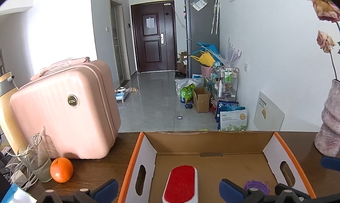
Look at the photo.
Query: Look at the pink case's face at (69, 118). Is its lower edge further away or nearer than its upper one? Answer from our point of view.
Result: further away
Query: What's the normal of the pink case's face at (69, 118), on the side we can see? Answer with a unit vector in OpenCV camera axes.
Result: x=0.03, y=0.41, z=-0.91
